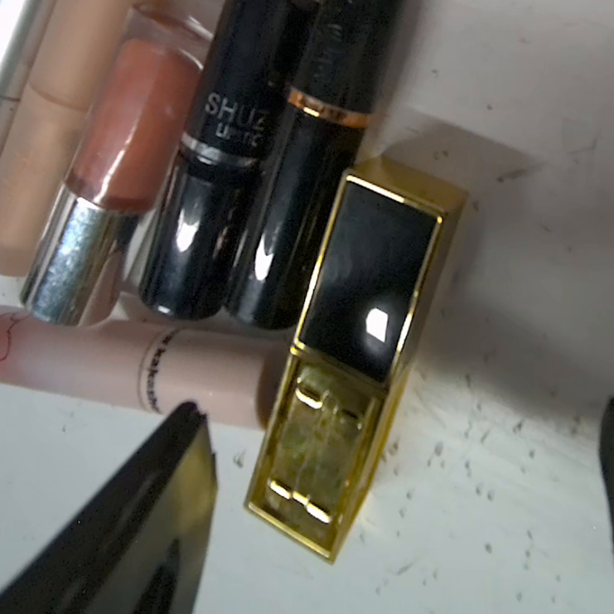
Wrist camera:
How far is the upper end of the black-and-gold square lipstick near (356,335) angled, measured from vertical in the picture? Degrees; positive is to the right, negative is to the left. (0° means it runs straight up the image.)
16
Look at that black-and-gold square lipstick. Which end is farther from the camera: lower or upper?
The lower end.
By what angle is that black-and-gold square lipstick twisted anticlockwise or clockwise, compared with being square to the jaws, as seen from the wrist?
Clockwise by 17°.
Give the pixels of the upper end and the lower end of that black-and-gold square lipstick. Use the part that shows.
(404,165) and (297,547)
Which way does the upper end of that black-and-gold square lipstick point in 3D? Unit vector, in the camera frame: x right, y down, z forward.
(0.23, -0.85, -0.47)
